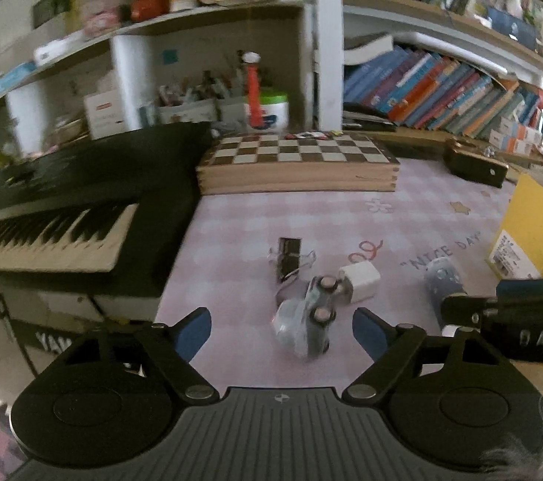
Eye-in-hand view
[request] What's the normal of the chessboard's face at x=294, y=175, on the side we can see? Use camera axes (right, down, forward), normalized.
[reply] [-0.03, 0.53, -0.85]
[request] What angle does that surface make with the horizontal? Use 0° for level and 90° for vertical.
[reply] 83°
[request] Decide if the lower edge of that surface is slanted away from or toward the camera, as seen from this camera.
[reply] Away
